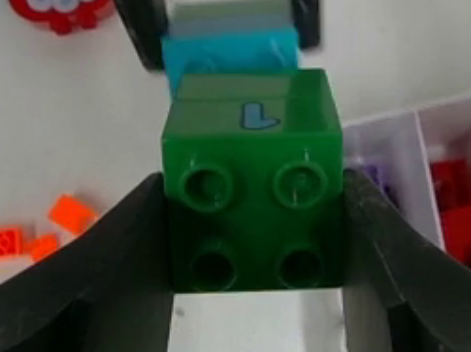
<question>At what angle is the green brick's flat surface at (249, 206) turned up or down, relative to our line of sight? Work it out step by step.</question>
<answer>Normal (right, down, forward): [-0.04, 0.34, -0.94]
Result: down by 22 degrees</answer>
